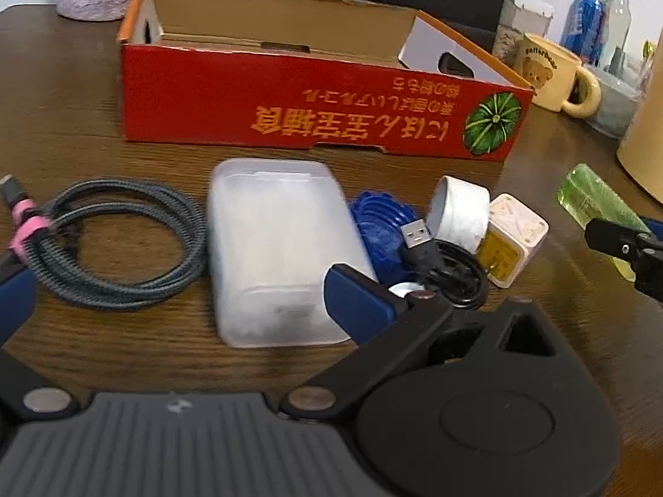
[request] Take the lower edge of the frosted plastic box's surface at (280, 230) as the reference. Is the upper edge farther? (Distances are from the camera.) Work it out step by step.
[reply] Normal (right, down, forward): (0.26, -0.64, -0.72)
Result: Yes
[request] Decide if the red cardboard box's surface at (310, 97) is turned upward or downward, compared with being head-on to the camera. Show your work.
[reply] Normal (right, down, forward): (0.25, 0.73, -0.63)
Result: Downward
